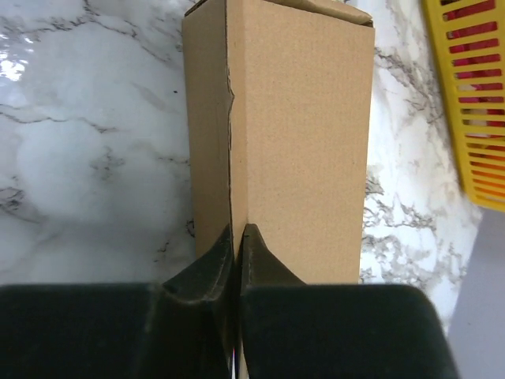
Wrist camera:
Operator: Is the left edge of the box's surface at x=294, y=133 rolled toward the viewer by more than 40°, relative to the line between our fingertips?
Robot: no
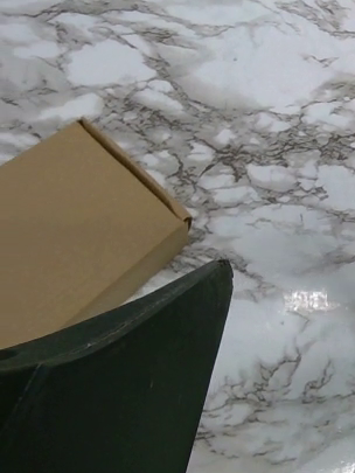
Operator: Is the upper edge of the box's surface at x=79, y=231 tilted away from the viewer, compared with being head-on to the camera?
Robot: yes
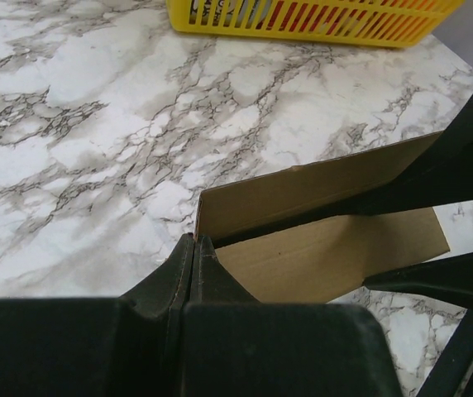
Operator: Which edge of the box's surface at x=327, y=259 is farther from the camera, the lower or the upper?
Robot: upper
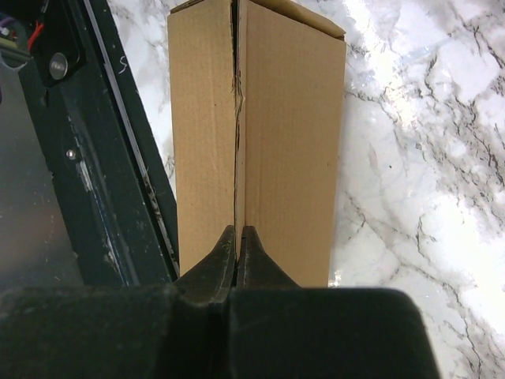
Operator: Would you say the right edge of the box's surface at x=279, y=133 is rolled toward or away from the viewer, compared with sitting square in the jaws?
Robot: away
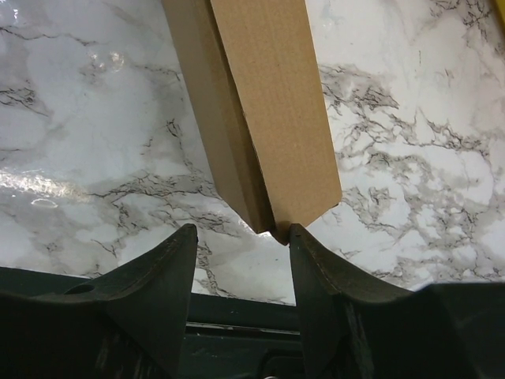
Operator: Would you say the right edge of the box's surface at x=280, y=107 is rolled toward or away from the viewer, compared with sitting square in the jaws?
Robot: away
